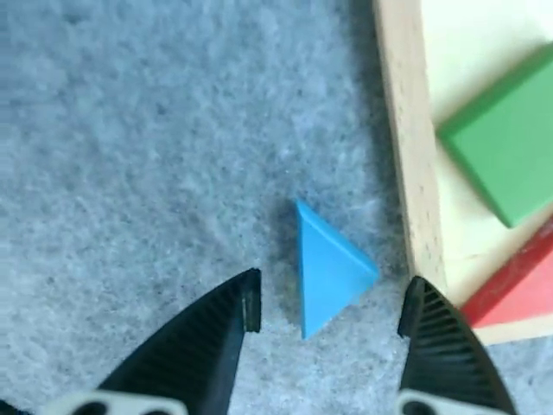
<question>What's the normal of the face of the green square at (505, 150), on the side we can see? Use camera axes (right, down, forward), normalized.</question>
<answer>[-0.03, 0.41, -0.91]</answer>
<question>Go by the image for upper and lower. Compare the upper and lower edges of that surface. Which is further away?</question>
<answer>lower</answer>
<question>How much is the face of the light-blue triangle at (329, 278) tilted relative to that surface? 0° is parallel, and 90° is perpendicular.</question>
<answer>3 degrees</answer>
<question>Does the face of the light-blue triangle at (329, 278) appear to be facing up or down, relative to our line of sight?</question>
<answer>down</answer>
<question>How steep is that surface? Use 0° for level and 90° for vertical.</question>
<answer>2 degrees</answer>
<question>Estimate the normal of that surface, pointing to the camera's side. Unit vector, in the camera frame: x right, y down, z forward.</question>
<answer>[0.02, 0.39, -0.92]</answer>
